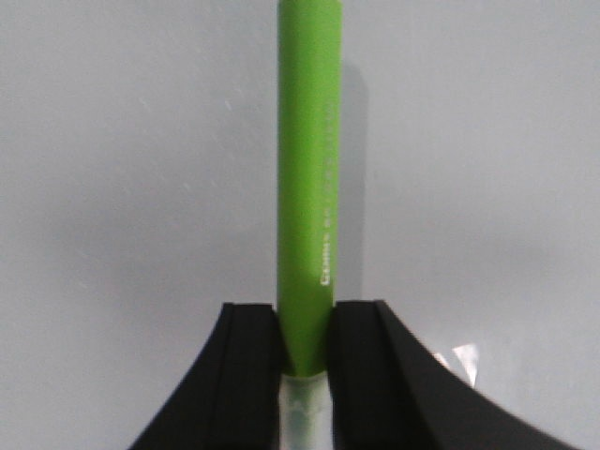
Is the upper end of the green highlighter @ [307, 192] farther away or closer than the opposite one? Closer
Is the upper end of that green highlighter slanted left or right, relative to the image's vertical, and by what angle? Right by 2°
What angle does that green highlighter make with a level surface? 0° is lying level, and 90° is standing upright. 6°
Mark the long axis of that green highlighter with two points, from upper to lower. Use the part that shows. [312, 0] and [302, 376]
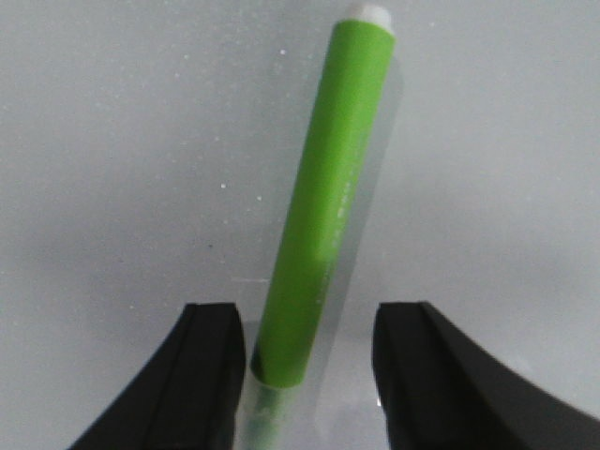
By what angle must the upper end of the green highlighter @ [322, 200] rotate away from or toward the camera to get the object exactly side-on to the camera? Turn it away from the camera by 5°
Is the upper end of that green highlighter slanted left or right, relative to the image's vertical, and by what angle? Right by 14°
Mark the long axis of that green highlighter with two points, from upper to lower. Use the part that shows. [370, 5] and [276, 387]
